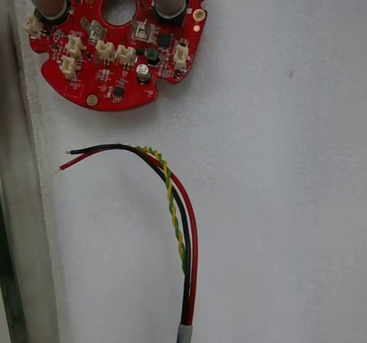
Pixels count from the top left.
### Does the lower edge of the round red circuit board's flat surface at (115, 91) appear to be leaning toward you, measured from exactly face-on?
Yes.

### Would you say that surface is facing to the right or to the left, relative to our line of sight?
To the left.

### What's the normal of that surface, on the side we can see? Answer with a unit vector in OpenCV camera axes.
x=-0.09, y=-0.23, z=-0.97

